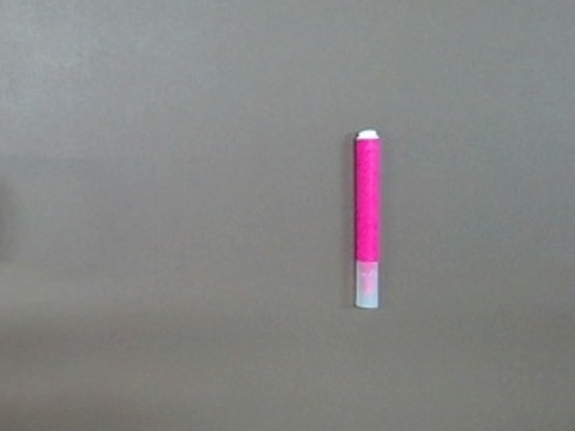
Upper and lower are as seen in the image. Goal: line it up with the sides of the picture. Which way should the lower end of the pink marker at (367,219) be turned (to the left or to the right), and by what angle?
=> turn it to the right by 1 deg
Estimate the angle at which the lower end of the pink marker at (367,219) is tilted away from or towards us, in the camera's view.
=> away from us by 8 deg
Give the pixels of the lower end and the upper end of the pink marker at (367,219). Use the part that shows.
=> (365,308) and (368,130)
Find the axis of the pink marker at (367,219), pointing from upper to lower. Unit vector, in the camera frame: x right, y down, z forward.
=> [0.00, 0.99, 0.13]
